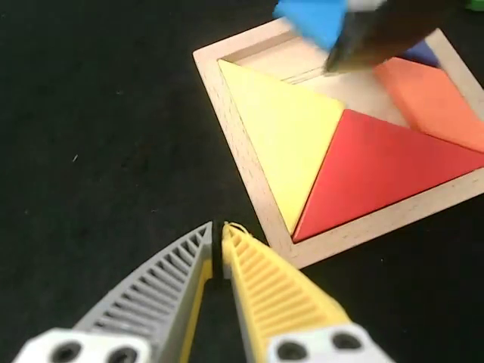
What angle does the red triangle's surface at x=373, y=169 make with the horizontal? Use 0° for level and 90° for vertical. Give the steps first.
Normal (right, down, forward): x=-0.05, y=-0.27, z=-0.96
Up: x=-0.05, y=-0.28, z=-0.96
Result: 0 degrees.
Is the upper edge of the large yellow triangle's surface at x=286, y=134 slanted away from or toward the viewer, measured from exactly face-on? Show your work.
Normal (right, down, forward): x=-0.05, y=-0.28, z=-0.96
Result: Away from the viewer.
